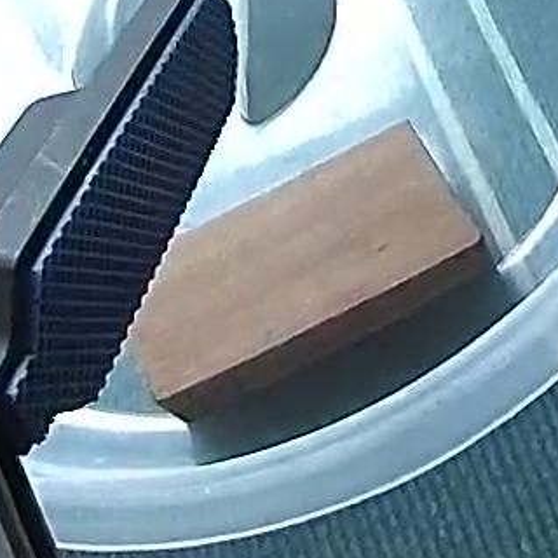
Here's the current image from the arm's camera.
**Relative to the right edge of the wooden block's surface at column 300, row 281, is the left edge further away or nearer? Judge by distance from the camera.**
Further away

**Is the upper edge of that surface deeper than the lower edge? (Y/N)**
Y

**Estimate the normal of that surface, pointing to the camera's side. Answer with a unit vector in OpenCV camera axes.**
x=-0.33, y=-0.36, z=-0.87

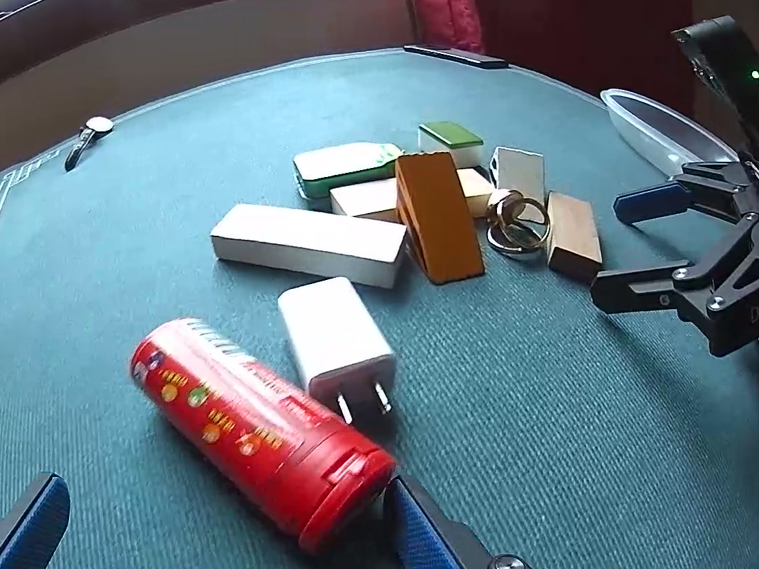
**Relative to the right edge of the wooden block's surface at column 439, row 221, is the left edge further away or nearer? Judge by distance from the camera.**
Nearer

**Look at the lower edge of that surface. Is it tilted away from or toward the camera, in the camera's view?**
Toward

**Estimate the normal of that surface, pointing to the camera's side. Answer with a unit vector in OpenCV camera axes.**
x=0.30, y=-0.09, z=-0.95

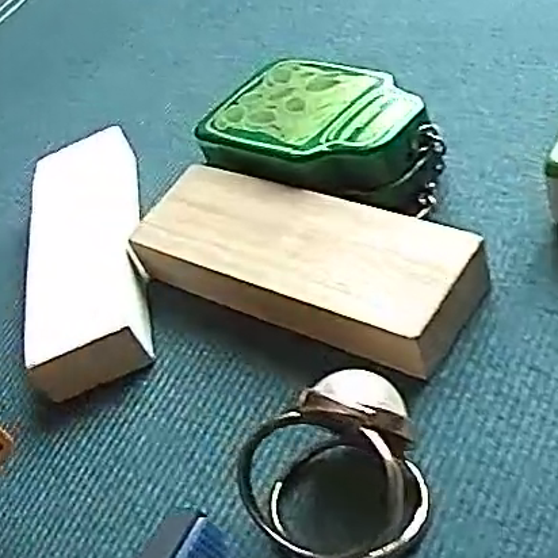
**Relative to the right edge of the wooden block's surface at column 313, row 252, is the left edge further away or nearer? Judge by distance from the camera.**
Further away

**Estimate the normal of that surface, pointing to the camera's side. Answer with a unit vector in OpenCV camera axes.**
x=-0.35, y=-0.65, z=-0.68

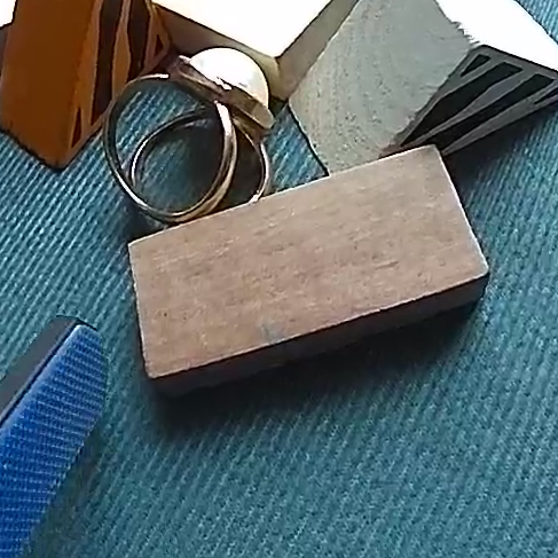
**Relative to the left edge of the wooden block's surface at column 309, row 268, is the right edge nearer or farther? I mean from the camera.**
Nearer

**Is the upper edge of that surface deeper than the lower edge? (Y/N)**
Y

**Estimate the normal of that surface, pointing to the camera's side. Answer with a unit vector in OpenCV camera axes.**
x=-0.22, y=-0.39, z=-0.89

